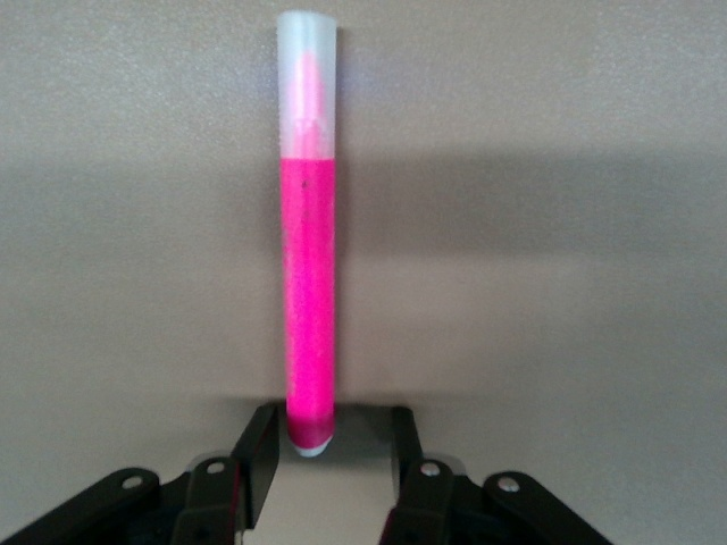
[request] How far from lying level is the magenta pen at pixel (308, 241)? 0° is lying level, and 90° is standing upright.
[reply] 1 degree.
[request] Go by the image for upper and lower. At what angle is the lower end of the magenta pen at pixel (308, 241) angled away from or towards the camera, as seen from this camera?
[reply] Away by 15 degrees.
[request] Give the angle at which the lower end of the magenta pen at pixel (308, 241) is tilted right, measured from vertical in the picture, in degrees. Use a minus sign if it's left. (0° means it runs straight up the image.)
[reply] 1
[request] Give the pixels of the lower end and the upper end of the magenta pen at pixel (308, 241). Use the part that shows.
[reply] (311, 456) and (305, 11)
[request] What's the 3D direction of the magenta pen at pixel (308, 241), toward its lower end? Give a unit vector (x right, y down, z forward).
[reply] x=-0.02, y=0.96, z=0.28
